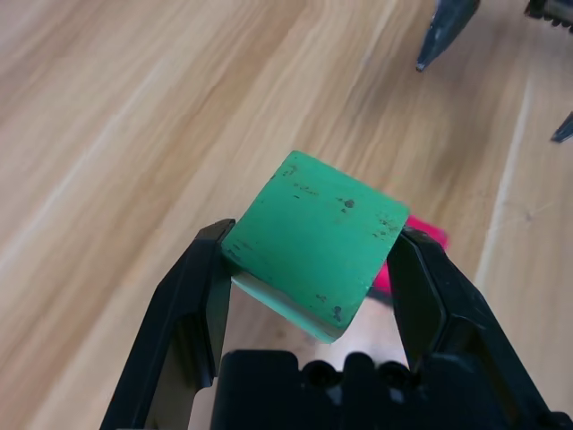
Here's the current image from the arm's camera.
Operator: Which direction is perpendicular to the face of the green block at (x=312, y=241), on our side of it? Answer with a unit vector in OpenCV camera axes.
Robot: [0.01, -0.46, -0.89]
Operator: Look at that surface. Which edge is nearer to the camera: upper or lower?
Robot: Lower
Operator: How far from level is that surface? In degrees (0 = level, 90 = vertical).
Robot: 5°
